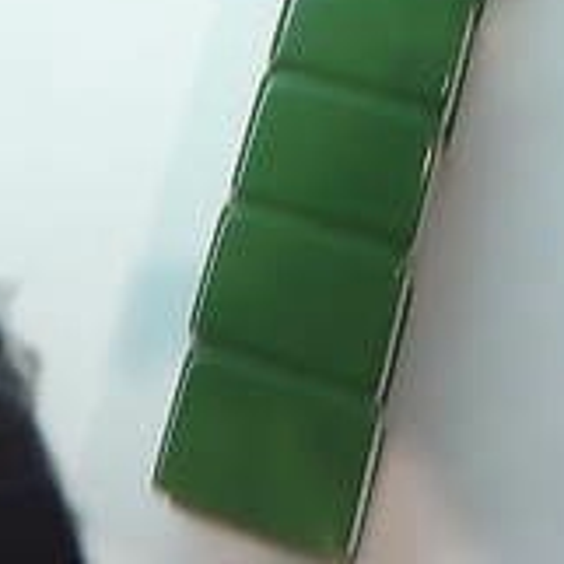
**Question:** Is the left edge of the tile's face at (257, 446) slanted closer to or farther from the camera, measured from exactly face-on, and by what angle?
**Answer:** 8 degrees farther

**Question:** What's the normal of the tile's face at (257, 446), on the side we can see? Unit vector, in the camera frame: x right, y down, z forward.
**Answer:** x=-0.12, y=-0.18, z=-0.98

